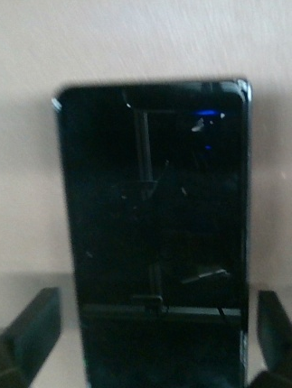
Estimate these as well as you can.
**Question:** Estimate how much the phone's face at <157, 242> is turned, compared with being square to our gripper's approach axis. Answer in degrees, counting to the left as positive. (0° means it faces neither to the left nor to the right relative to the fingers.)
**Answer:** 6

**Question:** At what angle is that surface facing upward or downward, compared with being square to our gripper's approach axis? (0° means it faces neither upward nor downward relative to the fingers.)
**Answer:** down by 7°

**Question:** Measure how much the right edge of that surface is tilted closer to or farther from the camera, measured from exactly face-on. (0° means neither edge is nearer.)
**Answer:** closer by 10°

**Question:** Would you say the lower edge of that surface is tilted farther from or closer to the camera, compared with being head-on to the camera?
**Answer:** farther

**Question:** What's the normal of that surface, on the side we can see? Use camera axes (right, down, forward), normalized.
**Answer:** (-0.19, 0.29, -0.94)

